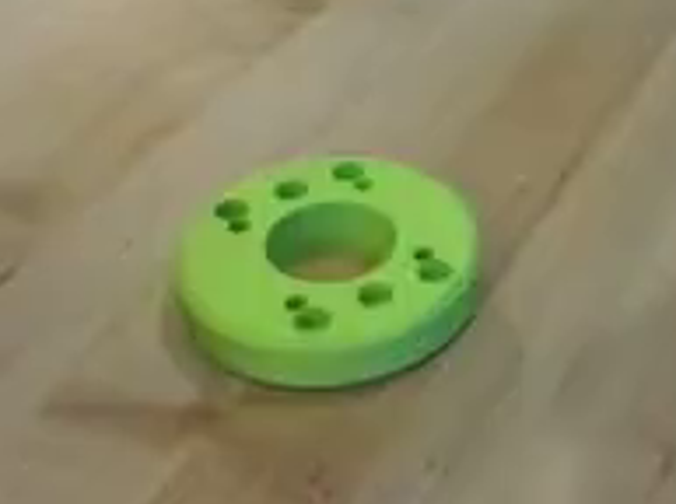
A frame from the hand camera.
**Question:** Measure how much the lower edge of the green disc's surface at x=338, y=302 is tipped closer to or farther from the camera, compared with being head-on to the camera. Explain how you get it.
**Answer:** Normal (right, down, forward): x=-0.08, y=-0.75, z=-0.66
Result: 47 degrees closer

